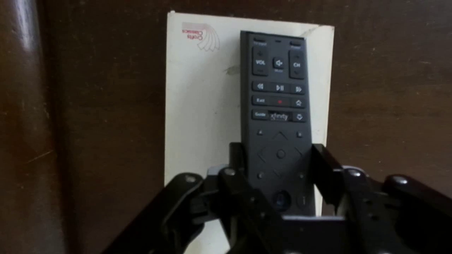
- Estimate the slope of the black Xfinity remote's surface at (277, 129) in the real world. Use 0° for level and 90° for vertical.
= 17°
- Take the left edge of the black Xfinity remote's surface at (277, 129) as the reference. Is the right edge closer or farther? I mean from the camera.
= farther
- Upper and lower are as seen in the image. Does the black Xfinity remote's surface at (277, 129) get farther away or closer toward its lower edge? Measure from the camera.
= closer
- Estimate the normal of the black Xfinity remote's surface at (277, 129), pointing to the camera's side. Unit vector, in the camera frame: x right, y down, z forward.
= x=0.19, y=-0.19, z=-0.96
